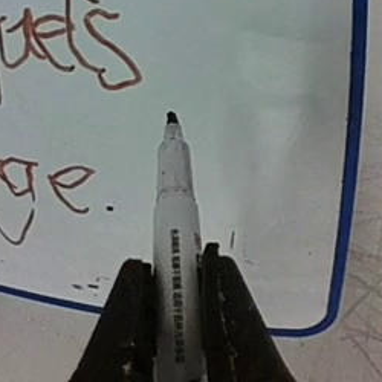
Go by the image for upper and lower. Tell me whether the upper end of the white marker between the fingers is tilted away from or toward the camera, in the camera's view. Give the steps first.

Ends: upper (175, 112); lower (177, 381)
Axis, lower to upper (right, down, forward): [-0.03, -0.66, 0.75]
Result: away

